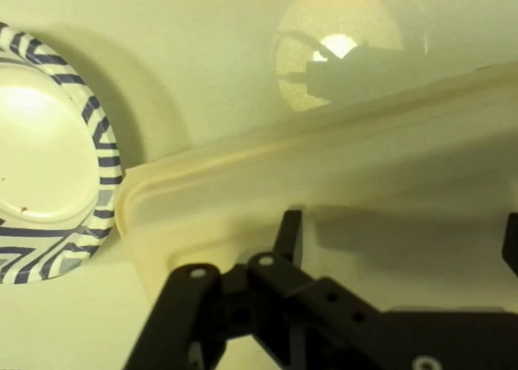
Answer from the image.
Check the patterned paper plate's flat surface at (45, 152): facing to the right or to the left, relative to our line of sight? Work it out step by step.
Normal (right, down, forward): (-0.22, 0.27, -0.94)
Result: to the left
